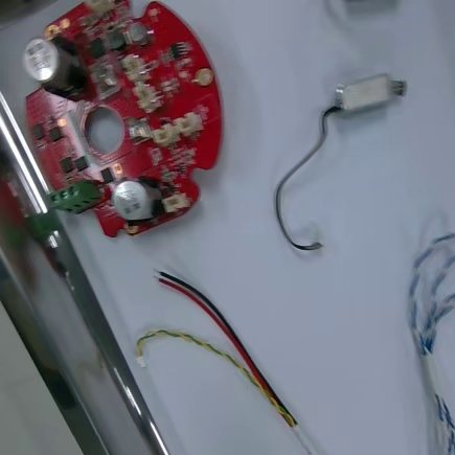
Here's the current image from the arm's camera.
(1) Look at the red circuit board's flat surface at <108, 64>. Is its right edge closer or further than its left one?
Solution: Closer
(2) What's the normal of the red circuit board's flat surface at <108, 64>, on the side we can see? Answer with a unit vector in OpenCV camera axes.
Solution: [-0.26, 0.05, -0.96]
